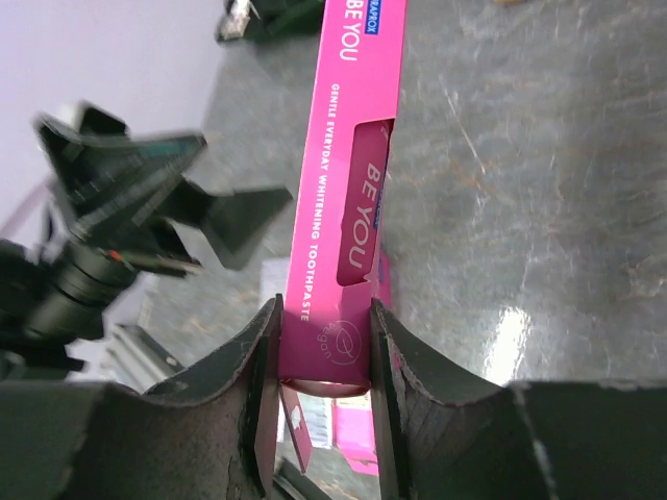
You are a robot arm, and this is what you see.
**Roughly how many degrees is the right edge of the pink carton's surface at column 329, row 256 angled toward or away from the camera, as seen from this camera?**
0°

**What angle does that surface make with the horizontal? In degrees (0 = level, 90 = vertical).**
40°

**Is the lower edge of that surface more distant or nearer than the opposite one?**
Nearer

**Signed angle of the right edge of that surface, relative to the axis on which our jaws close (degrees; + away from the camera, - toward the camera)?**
0

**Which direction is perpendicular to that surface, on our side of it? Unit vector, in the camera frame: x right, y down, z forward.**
[0.00, -0.25, -0.97]

